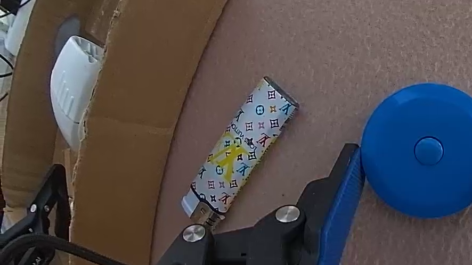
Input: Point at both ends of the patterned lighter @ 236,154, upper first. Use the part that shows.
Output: 282,88 and 195,222
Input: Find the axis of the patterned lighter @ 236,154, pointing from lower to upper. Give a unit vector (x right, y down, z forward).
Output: x=0.56, y=-0.78, z=-0.30
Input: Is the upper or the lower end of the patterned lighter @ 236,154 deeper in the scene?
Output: Lower
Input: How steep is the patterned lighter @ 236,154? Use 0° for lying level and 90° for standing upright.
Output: 1°
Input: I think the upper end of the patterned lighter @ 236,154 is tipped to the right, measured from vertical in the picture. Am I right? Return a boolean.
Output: True
